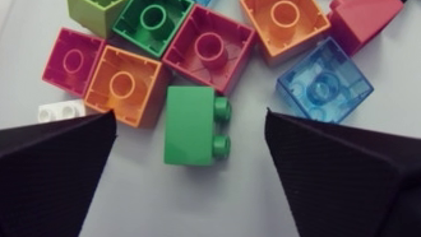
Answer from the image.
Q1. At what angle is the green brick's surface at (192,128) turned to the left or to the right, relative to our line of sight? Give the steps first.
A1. Normal (right, down, forward): (-0.14, -0.07, -0.99)
Result: 11° left.

